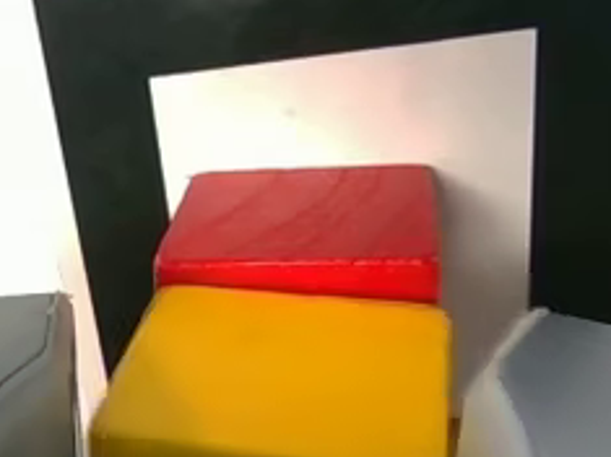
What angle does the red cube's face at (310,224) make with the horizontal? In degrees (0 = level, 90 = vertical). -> 88 degrees
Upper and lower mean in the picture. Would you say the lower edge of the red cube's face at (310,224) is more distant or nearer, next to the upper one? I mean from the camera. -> nearer
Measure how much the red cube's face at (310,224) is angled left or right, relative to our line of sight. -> 6 degrees left
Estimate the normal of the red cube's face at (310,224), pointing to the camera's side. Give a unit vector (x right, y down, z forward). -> (-0.05, -0.91, -0.40)
